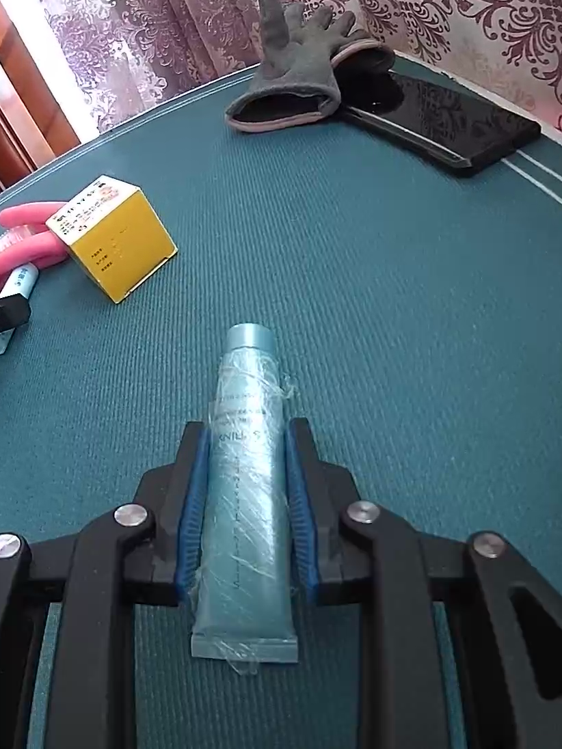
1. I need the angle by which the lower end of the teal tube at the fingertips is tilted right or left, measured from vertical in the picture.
left by 1 deg
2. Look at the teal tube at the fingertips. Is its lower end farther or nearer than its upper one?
nearer
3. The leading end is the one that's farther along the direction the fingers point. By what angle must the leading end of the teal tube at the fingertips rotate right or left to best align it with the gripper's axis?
turn it left by 1 deg
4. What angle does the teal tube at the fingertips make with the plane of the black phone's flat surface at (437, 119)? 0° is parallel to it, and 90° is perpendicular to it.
4 deg
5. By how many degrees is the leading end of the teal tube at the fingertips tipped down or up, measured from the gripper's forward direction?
up by 32 deg
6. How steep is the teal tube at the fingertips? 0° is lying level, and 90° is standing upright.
2 deg
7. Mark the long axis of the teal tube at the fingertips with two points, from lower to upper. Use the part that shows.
(246, 663) and (250, 324)
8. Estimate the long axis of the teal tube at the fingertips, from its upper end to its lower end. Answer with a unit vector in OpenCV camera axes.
[0.04, 0.80, -0.60]
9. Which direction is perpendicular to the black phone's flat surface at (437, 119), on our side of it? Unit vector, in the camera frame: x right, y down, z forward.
[-0.29, -0.51, -0.81]
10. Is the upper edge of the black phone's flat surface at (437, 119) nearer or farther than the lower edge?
farther
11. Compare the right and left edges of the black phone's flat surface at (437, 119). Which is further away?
left
